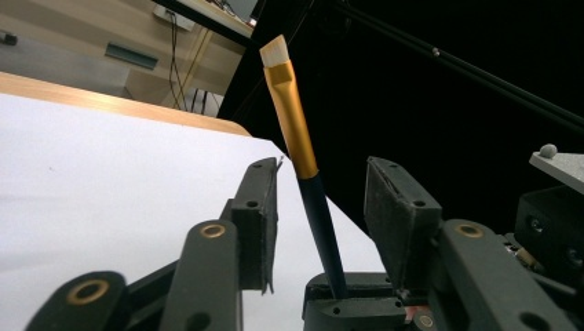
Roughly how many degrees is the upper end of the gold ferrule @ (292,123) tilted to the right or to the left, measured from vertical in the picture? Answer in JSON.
{"direction": "left", "degrees": 16}
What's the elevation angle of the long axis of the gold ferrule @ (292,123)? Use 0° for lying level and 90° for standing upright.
45°
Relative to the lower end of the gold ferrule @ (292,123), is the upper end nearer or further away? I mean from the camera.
nearer
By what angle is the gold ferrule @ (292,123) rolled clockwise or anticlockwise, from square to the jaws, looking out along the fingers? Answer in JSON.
{"direction": "anticlockwise", "degrees": 15}
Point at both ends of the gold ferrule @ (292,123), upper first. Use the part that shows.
(276,64) and (308,178)
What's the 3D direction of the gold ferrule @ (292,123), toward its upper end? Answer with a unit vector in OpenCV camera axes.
(-0.26, -0.86, -0.44)
